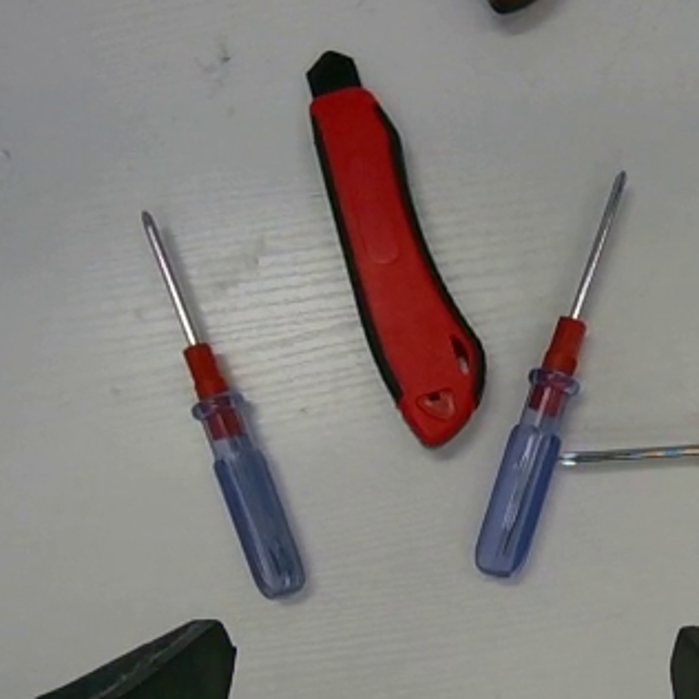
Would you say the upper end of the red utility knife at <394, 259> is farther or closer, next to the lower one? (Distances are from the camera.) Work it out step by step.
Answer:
Ends: upper <323, 54>; lower <455, 439>
Axis, lower to upper (right, down, forward): [-0.30, -0.92, 0.26]
Result: farther
